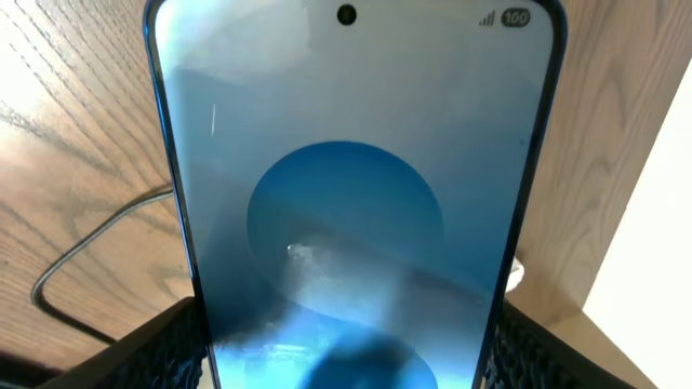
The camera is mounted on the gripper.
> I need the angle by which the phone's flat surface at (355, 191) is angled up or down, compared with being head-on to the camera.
23° down
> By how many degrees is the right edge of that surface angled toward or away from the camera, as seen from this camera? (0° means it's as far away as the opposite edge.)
1° toward
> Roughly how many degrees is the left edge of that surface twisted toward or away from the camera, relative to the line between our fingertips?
2° away
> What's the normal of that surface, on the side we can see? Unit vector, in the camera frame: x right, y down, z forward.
(-0.05, 0.39, -0.92)
